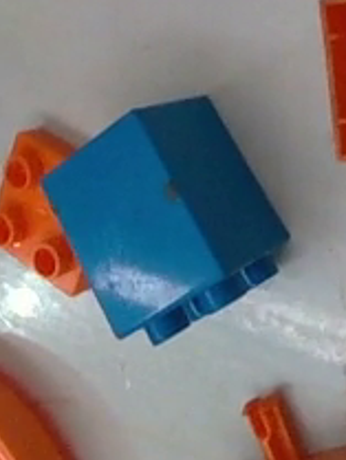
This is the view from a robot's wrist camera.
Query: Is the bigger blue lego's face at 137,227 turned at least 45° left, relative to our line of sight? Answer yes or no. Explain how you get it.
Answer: Normal (right, down, forward): [-0.52, 0.21, -0.83]
Result: no
